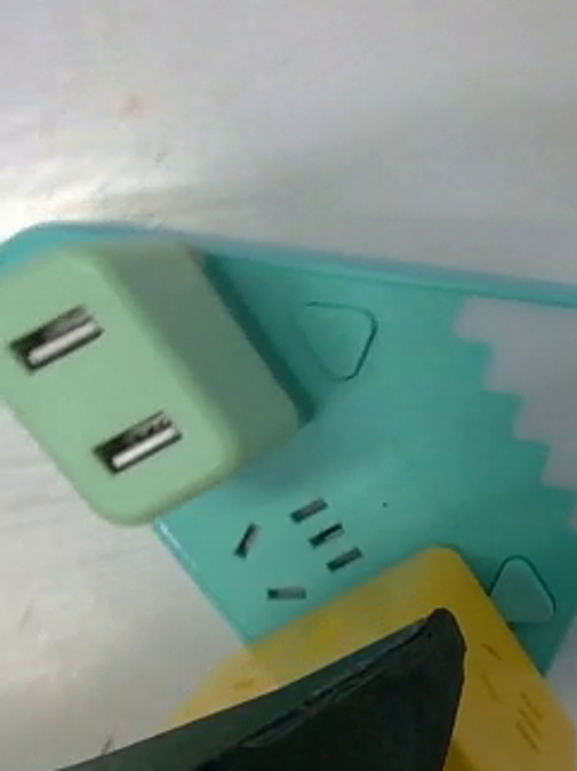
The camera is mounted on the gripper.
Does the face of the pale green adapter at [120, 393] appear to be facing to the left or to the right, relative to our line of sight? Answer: left
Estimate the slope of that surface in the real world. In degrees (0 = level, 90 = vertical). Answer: 13°
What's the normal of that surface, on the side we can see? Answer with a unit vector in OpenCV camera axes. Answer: x=-0.24, y=0.18, z=-0.95
